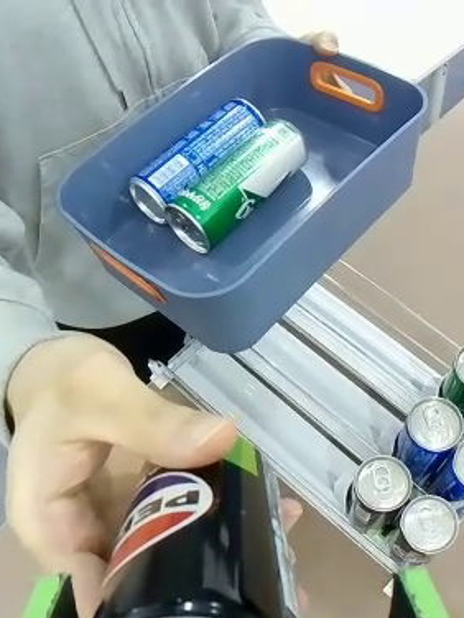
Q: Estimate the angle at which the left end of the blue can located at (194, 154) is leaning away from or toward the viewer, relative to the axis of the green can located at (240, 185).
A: toward by 1 degree
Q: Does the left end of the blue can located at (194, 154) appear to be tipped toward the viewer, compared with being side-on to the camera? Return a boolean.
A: true
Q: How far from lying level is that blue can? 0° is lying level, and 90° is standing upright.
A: 0 degrees
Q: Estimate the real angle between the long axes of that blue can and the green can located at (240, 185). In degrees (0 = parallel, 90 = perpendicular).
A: 2 degrees
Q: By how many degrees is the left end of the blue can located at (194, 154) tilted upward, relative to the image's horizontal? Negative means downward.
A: -39
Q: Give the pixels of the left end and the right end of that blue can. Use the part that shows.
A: (135, 203) and (255, 107)
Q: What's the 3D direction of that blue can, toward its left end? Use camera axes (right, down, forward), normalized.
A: (-0.68, 0.67, -0.31)
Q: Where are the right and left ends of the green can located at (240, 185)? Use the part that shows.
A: (299, 131) and (182, 239)
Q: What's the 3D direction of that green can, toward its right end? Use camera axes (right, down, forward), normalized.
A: (0.66, -0.69, 0.29)
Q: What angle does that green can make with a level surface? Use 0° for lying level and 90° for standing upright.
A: 2 degrees
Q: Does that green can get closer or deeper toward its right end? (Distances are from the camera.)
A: deeper
